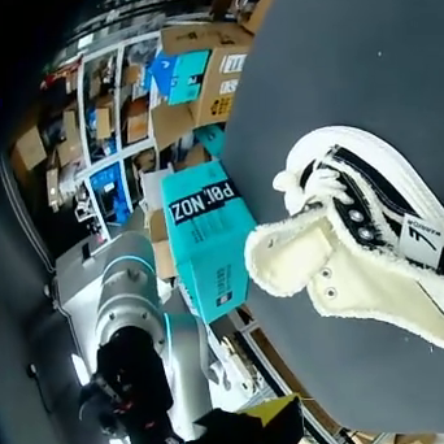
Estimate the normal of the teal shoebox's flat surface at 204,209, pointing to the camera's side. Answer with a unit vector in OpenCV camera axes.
[0.04, -0.63, -0.78]
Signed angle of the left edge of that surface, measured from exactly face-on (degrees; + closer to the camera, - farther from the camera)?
0
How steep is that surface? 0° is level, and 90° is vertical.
88 degrees
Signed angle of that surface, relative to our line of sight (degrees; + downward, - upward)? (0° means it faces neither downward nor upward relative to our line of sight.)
-42
